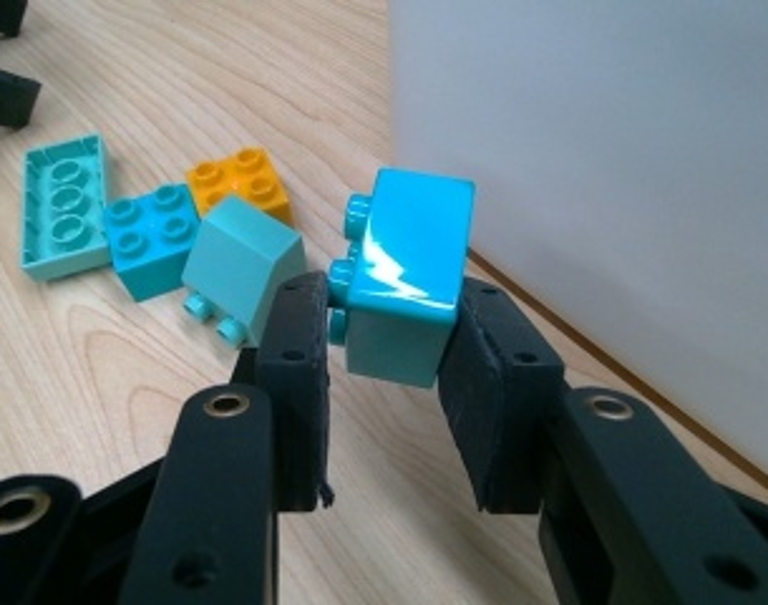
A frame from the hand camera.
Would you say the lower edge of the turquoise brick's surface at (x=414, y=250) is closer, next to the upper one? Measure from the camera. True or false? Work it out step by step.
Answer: Normal (right, down, forward): x=0.05, y=-0.43, z=-0.90
Result: true
